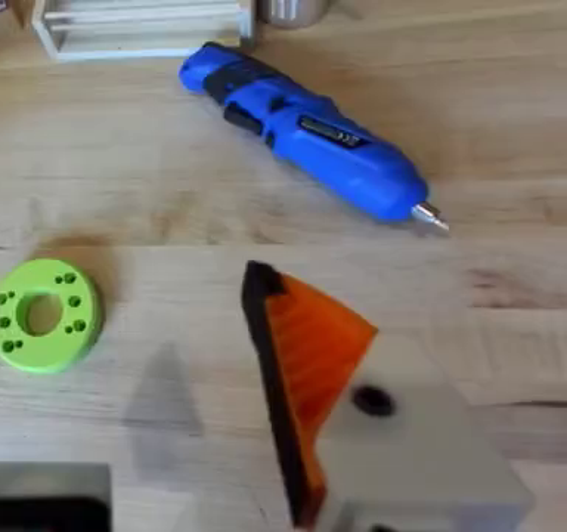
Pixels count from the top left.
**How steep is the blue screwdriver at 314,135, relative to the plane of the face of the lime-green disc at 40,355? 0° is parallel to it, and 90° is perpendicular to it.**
0°

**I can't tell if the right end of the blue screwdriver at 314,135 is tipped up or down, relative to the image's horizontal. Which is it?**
Down

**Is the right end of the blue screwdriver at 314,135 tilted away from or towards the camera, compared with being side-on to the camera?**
Towards the camera

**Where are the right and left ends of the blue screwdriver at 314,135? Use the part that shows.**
446,229 and 192,50

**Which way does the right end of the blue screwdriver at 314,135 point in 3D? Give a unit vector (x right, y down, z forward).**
[0.72, 0.66, -0.20]

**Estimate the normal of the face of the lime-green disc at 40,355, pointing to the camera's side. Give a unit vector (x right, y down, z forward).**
[0.06, -0.35, -0.94]

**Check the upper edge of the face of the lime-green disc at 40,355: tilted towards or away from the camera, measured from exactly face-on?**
Away from the camera

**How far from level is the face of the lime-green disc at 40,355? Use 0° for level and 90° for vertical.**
1°

